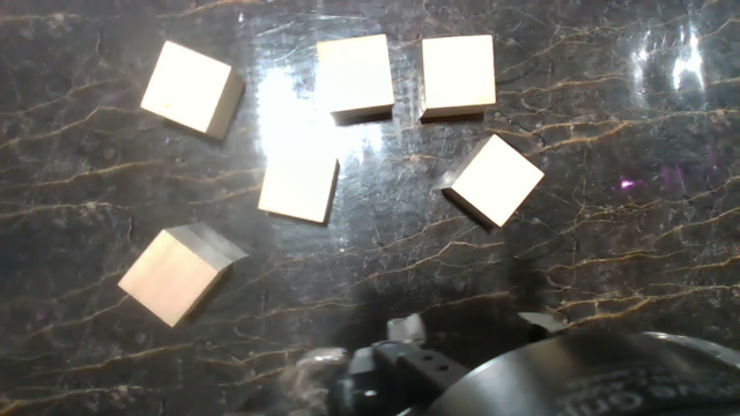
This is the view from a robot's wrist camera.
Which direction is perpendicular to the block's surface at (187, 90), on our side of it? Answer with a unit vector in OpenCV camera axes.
(0.05, 0.01, -1.00)
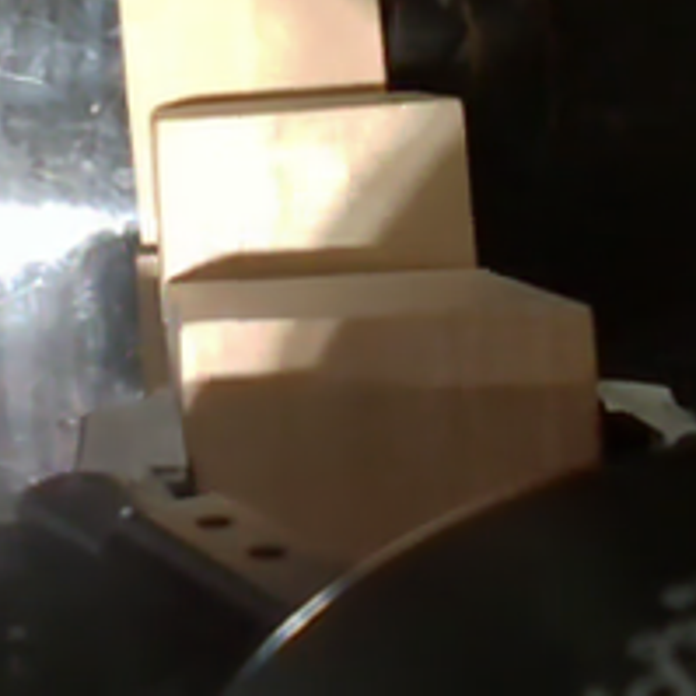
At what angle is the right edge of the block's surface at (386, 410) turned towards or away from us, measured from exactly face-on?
away from us by 6°
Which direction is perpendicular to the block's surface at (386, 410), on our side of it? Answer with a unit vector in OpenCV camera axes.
(0.08, 0.05, -1.00)
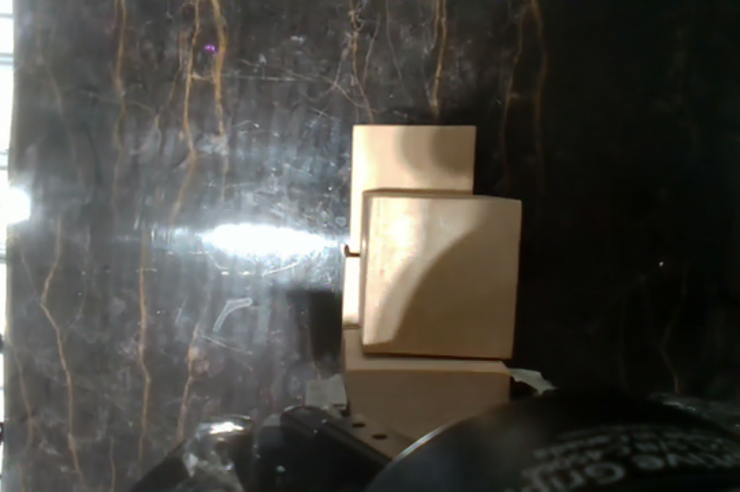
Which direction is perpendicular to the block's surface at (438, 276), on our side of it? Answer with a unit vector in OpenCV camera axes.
(0.05, 0.09, -0.99)
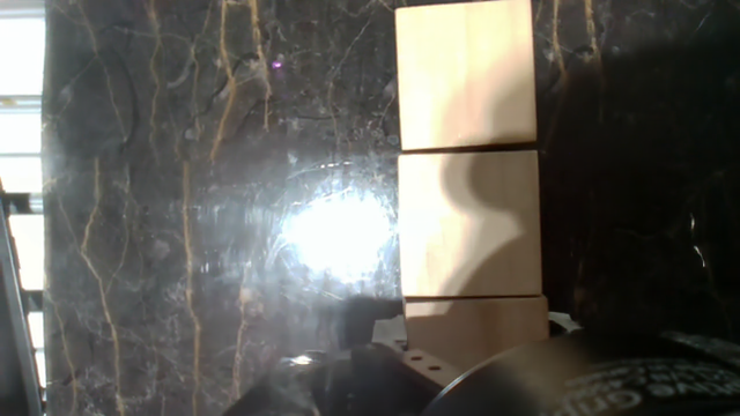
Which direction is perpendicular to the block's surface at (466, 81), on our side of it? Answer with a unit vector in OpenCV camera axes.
(-0.07, -0.01, -1.00)
